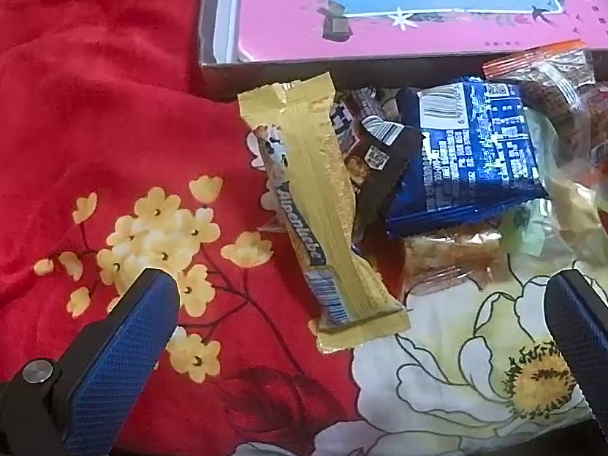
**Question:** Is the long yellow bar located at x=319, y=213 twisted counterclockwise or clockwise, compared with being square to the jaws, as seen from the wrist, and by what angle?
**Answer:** counterclockwise by 20°

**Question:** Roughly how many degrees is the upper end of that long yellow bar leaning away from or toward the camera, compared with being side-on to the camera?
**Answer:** toward the camera by 5°

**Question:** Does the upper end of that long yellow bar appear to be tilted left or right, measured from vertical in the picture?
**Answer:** left

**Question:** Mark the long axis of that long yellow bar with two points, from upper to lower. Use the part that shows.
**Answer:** x=276, y=81 and x=366, y=344

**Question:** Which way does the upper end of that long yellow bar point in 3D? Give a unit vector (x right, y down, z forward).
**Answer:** x=-0.32, y=-0.94, z=-0.10

